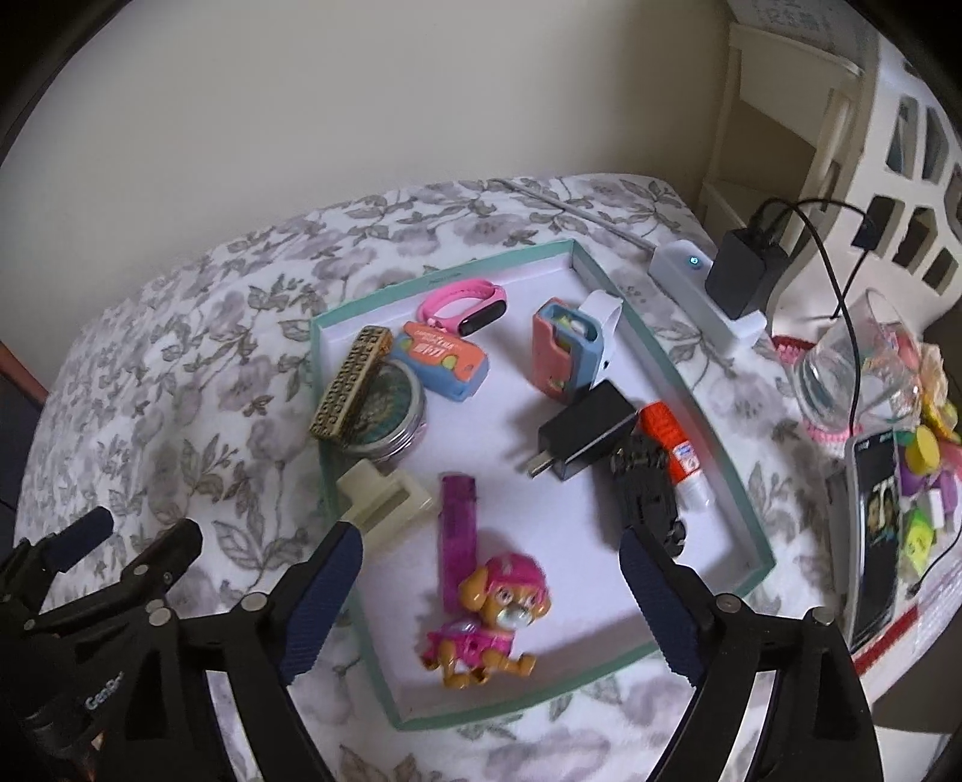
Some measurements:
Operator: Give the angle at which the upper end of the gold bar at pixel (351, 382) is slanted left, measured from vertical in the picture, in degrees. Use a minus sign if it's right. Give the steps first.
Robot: Ends: upper (382, 324); lower (322, 441)
Result: -27
